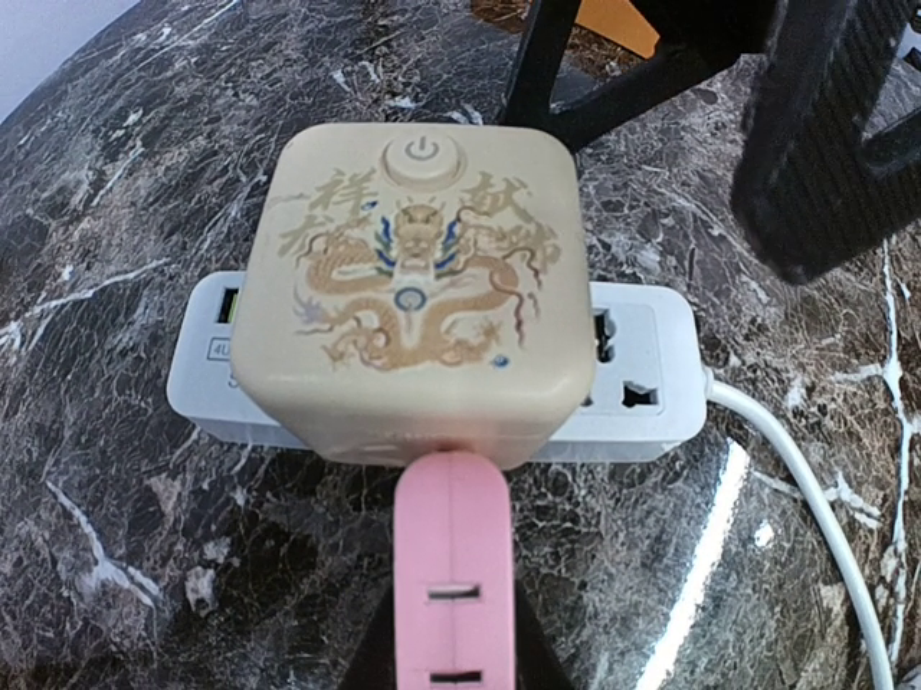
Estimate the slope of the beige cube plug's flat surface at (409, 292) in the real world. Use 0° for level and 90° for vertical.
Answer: 2°
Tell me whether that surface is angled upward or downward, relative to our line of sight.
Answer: Upward
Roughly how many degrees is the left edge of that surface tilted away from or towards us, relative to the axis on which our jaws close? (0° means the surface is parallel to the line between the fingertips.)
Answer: 2° towards us
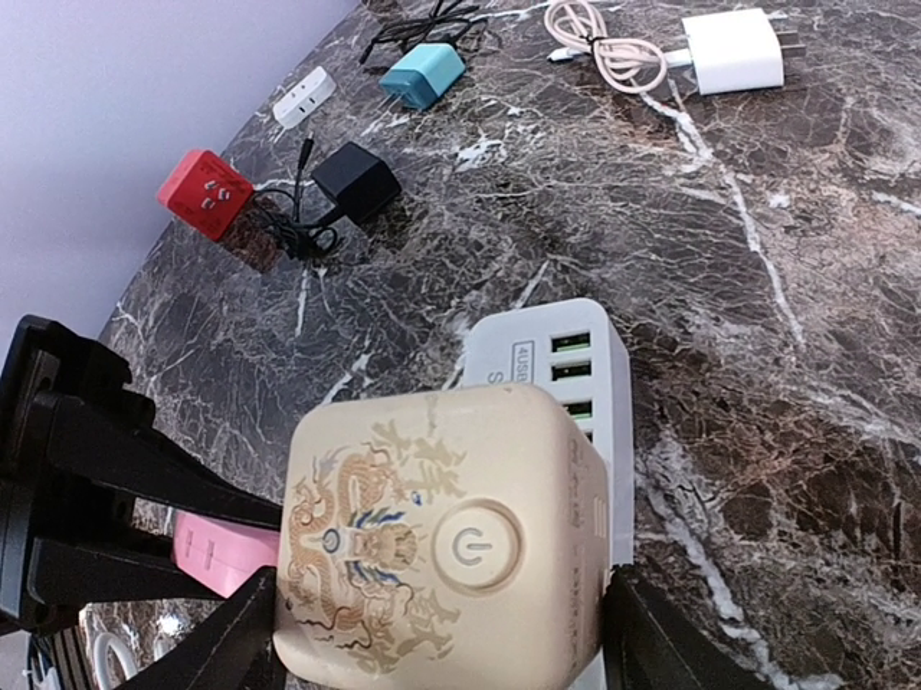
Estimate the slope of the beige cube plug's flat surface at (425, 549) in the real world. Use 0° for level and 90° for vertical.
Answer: 9°
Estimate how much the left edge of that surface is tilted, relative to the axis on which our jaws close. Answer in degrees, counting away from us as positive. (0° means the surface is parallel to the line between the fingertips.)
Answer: 22
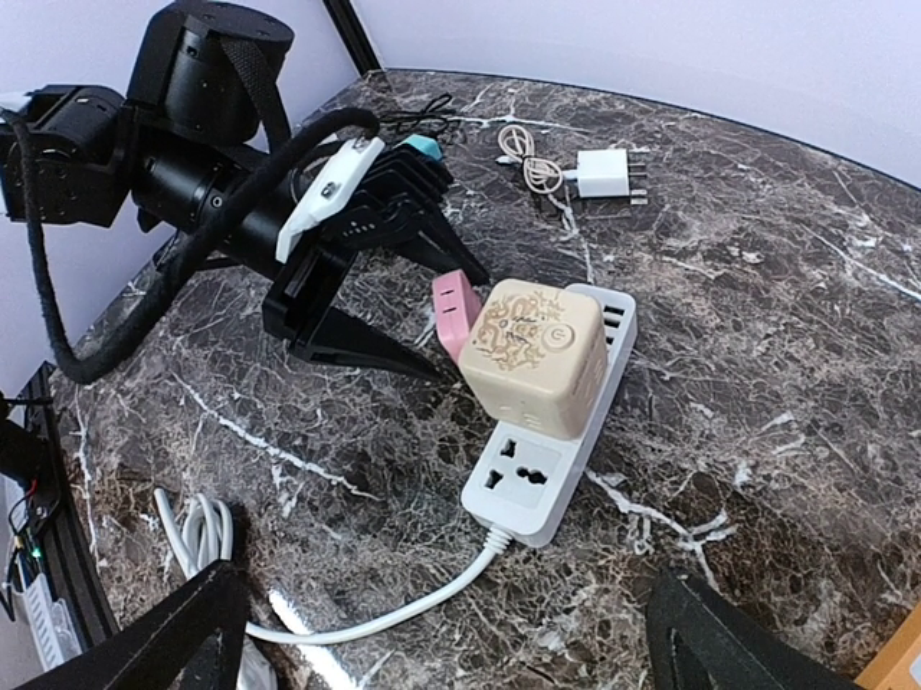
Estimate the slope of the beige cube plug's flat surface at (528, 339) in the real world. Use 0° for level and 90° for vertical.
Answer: 3°
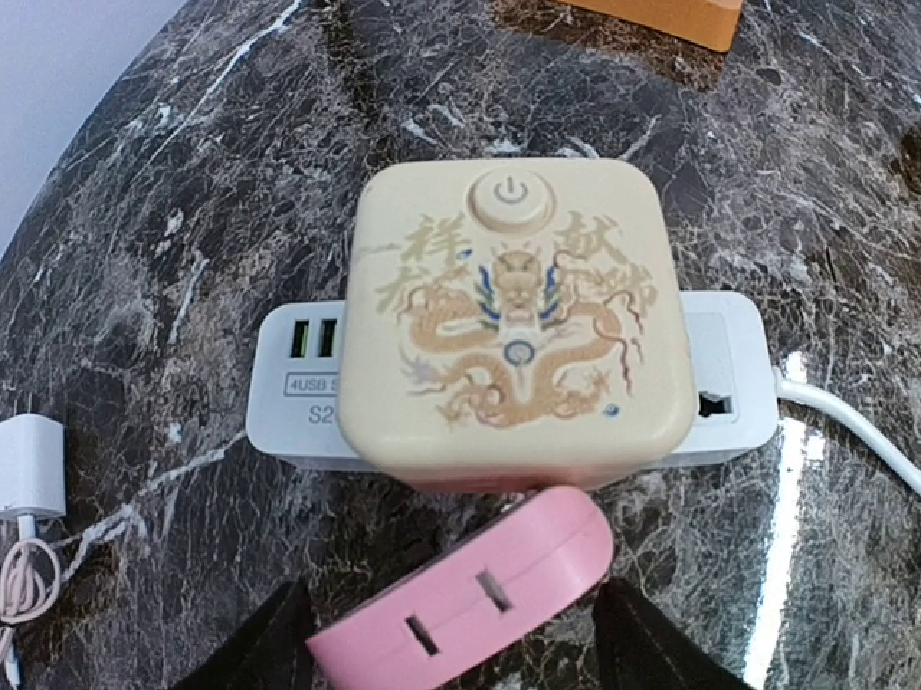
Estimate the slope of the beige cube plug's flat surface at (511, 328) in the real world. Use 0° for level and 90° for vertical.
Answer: 2°
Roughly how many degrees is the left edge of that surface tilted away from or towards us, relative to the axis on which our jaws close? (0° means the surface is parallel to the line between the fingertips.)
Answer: 5° away from us
